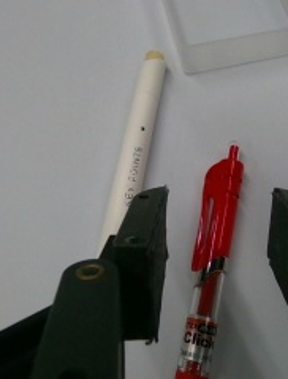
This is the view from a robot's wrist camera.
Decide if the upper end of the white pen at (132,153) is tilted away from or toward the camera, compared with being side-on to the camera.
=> Away
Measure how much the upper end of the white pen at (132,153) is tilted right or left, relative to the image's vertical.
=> 14° right
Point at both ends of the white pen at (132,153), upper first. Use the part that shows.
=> (159,51) and (107,252)
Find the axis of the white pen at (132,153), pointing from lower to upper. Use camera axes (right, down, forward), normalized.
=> [0.21, -0.91, 0.35]
